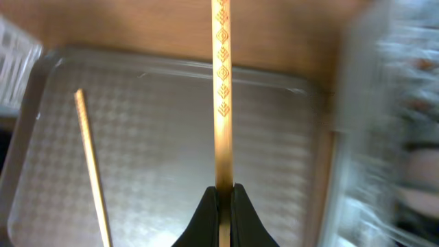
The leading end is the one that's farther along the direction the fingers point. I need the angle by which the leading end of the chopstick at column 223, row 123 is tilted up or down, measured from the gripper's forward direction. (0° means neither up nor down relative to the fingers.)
Up by 66°

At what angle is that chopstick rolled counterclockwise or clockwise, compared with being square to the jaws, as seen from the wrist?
Counterclockwise by 2°

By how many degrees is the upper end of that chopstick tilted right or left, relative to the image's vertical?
Left by 1°

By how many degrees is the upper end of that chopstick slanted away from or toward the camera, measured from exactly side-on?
Toward by 1°

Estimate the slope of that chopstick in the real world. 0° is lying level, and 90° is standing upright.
9°

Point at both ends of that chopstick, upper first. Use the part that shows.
column 220, row 0 and column 226, row 246

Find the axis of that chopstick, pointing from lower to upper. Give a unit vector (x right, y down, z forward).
[-0.02, -1.00, -0.01]

